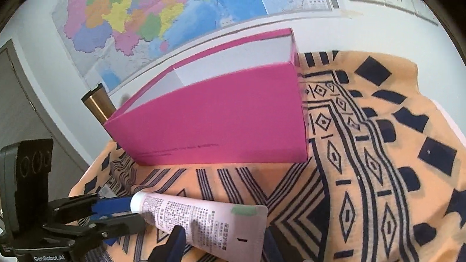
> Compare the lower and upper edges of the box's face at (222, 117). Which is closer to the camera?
the upper edge
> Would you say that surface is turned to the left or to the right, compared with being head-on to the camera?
to the left
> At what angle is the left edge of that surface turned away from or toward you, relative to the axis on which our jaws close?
18 degrees away from me
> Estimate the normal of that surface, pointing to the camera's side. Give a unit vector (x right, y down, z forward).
(-0.29, 0.63, -0.72)
